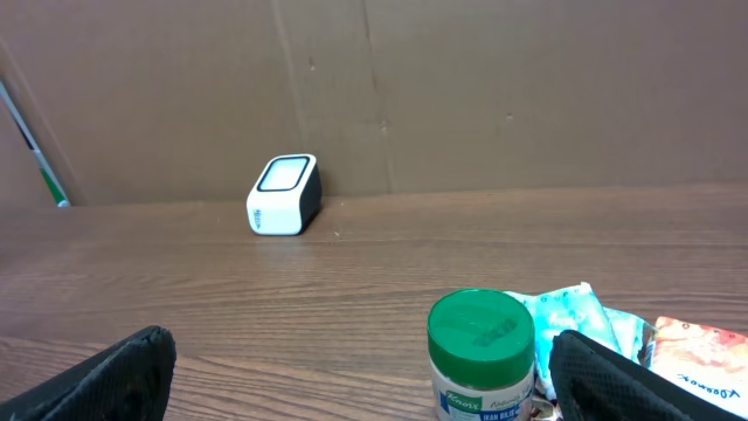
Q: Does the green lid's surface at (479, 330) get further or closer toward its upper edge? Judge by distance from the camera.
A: further
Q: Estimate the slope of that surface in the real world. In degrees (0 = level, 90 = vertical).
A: 3 degrees
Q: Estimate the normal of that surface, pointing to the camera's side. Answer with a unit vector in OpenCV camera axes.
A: [-0.17, -0.87, -0.47]
